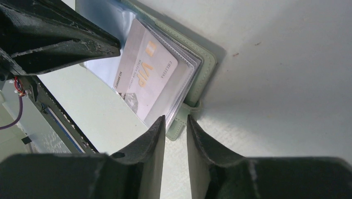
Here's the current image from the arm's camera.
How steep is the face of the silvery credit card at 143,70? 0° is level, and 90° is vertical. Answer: 4 deg
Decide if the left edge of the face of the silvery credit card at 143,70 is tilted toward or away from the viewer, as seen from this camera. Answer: away
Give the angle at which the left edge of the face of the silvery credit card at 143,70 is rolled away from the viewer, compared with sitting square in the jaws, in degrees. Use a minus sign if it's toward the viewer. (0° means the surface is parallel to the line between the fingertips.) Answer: 36
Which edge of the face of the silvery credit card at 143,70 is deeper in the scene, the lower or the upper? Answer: lower
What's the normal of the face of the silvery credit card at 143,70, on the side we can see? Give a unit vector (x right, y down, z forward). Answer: [-0.60, 0.33, -0.73]
